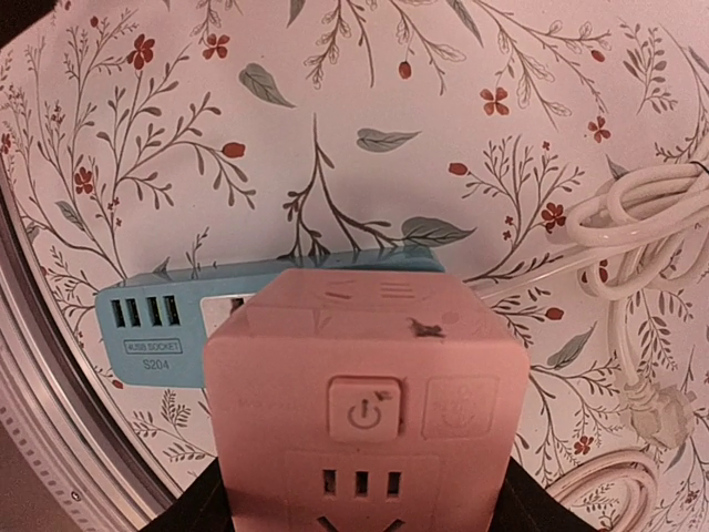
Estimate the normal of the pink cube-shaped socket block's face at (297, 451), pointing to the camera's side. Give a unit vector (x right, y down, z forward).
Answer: x=-0.04, y=0.16, z=-0.99
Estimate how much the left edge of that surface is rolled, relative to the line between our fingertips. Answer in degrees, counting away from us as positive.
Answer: 2
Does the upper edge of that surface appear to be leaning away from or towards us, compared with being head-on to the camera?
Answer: Towards us
